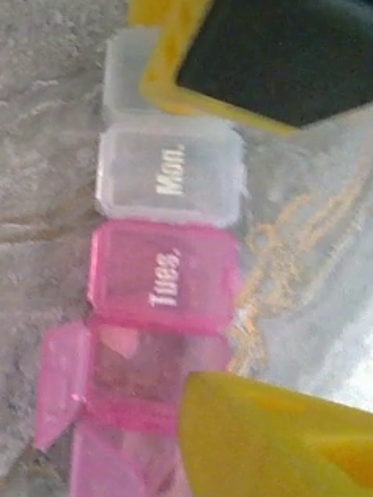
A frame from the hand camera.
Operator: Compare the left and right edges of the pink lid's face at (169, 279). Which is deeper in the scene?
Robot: Right
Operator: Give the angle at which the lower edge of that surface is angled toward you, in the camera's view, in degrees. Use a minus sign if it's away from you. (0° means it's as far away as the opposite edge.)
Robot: -4
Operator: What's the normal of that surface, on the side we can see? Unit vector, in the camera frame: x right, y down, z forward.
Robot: [0.23, 0.02, -0.97]
